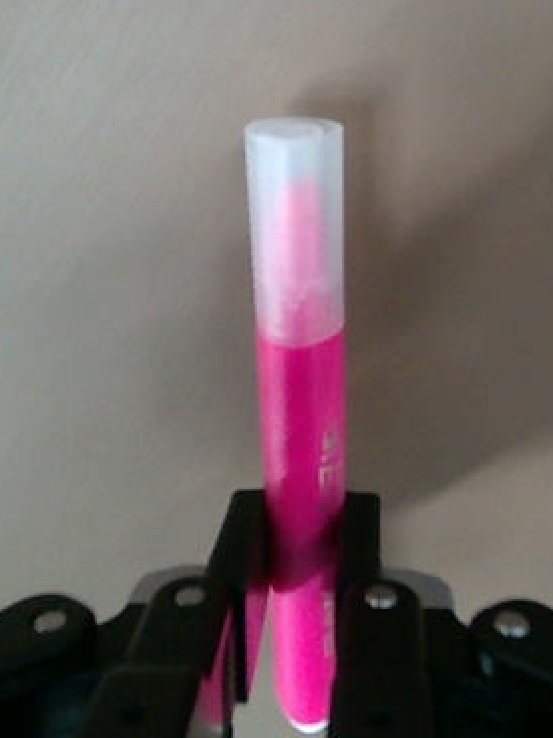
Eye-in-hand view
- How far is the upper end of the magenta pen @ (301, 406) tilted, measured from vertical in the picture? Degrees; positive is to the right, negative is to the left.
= -1
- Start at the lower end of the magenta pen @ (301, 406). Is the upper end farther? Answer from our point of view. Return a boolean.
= False
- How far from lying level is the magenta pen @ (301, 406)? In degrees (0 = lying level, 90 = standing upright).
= 9 degrees
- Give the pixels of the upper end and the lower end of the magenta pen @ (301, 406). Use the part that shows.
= (297, 119) and (306, 733)
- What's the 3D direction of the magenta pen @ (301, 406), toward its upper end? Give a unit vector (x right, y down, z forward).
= x=-0.03, y=-0.92, z=-0.40
